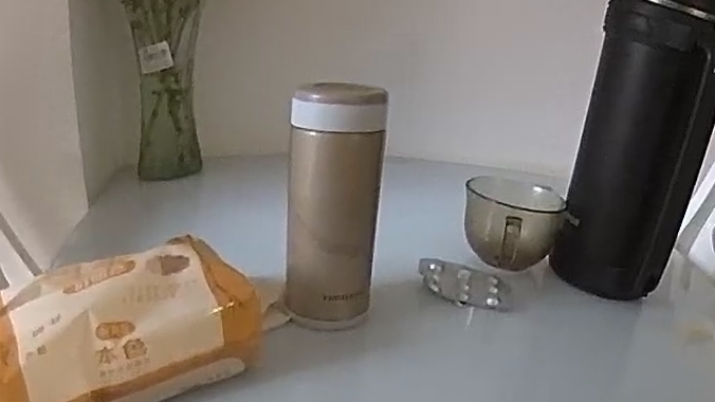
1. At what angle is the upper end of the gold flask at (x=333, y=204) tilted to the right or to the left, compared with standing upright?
left by 2 degrees
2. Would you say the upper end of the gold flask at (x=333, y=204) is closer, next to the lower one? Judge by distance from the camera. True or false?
true
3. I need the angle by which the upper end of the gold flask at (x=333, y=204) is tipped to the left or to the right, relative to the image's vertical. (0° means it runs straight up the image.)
right by 2 degrees
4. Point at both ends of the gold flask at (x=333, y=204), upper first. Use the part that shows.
(x=339, y=82) and (x=329, y=328)
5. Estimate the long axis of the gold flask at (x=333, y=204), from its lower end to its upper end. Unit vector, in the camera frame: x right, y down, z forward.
x=0.05, y=-0.94, z=-0.33
